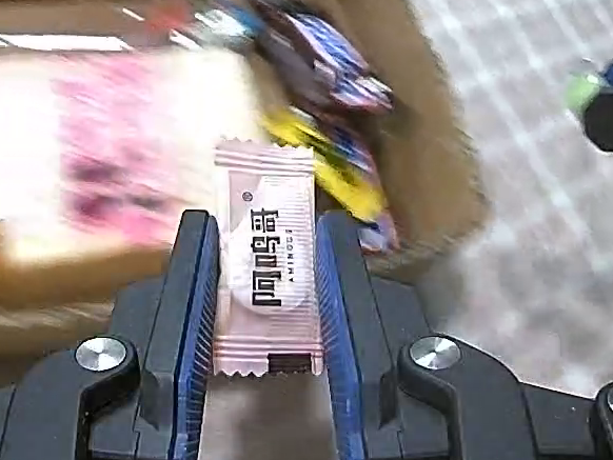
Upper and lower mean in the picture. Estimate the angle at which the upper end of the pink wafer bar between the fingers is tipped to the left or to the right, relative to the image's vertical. 1° left.
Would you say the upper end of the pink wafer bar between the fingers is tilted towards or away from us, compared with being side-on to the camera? Away.
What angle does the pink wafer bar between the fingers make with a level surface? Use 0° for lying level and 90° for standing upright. 9°.
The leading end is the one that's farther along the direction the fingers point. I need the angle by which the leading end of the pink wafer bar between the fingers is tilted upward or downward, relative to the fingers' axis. 44° up.
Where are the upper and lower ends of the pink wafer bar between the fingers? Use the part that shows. (263, 140) and (269, 376)
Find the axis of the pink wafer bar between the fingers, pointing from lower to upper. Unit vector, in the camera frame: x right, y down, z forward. x=-0.05, y=-0.96, z=0.27
